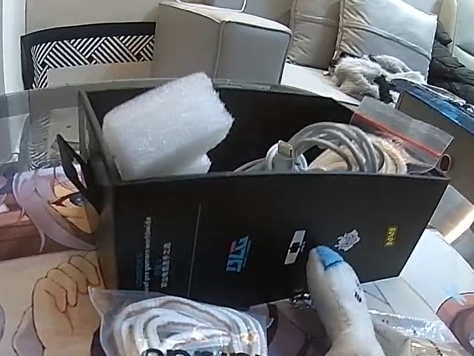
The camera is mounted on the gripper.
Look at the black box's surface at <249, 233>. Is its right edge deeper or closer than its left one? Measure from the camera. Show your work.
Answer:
Normal (right, down, forward): [0.42, 0.47, -0.78]
Result: deeper
